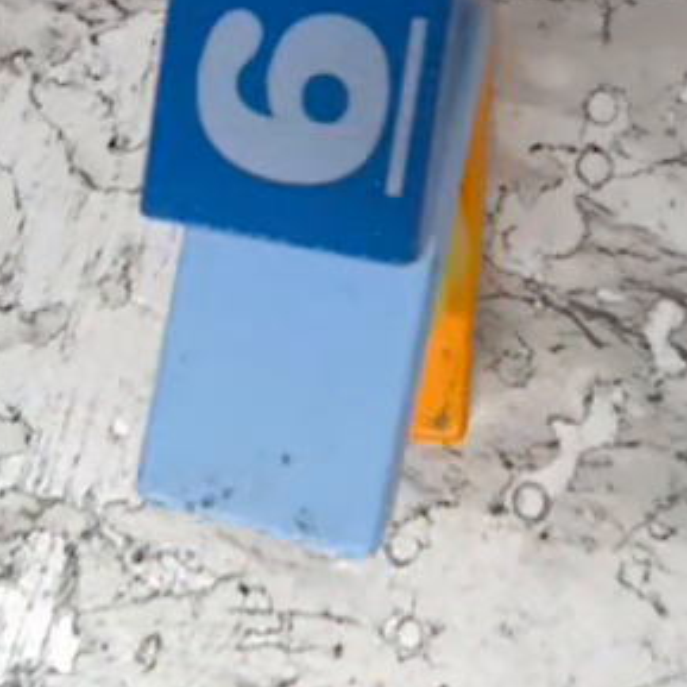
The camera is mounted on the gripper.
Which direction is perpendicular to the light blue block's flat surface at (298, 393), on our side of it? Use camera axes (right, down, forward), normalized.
(-0.18, 0.19, -0.97)
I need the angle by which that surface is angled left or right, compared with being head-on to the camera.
12 deg left
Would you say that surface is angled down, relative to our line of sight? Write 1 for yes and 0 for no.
1
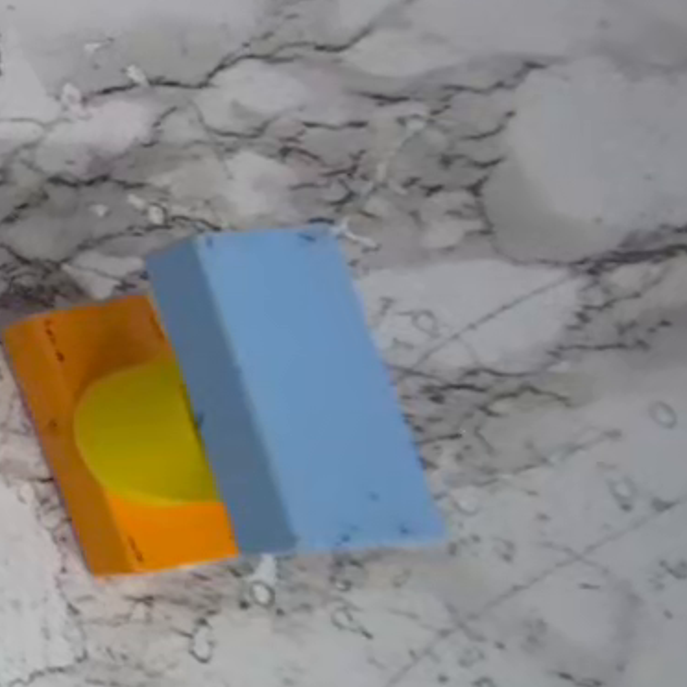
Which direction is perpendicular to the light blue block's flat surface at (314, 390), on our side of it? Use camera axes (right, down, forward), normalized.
(0.67, -0.24, -0.70)
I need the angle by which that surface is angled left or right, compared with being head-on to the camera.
43 deg right
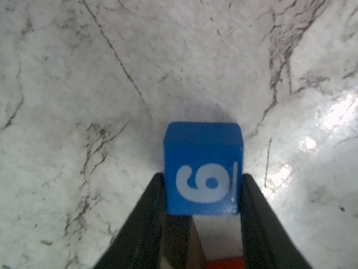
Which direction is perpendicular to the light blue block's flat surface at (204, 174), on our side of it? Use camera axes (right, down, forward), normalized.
(-0.14, 0.48, -0.87)
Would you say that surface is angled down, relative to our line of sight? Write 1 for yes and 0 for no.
1
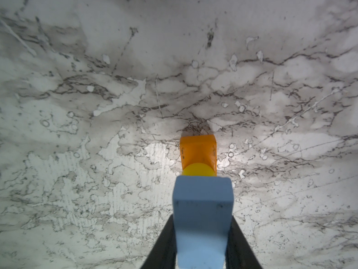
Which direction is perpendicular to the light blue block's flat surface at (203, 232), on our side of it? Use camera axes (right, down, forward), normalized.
(-0.14, 0.44, -0.89)
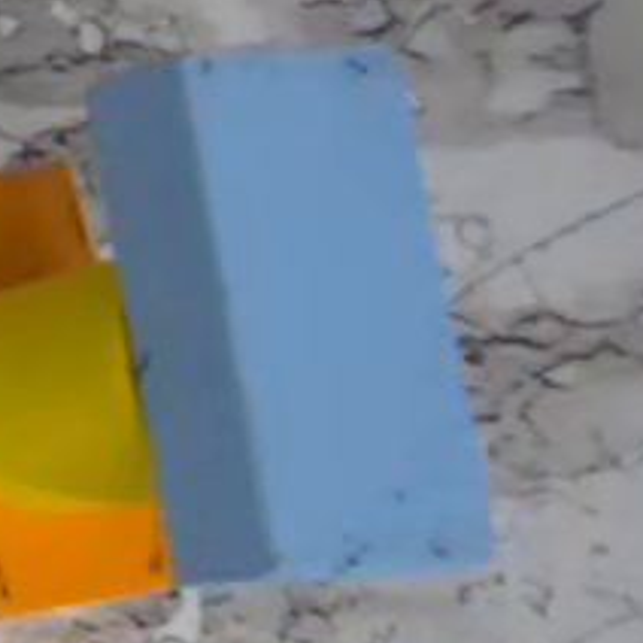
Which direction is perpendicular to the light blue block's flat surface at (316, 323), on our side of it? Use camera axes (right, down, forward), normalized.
(0.71, -0.18, -0.68)
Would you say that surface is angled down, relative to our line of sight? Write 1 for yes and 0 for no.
0
